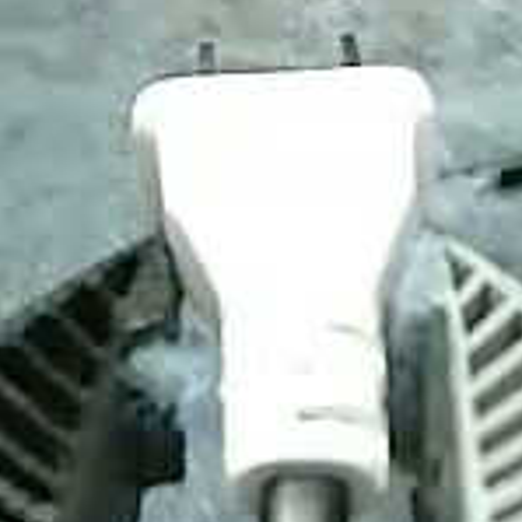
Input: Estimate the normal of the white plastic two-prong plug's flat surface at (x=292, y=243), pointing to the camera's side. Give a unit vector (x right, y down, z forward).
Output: [-0.10, -0.53, -0.84]
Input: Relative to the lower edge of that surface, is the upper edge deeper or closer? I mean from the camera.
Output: Deeper
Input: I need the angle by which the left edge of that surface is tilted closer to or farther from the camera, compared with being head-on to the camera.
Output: Farther by 6°
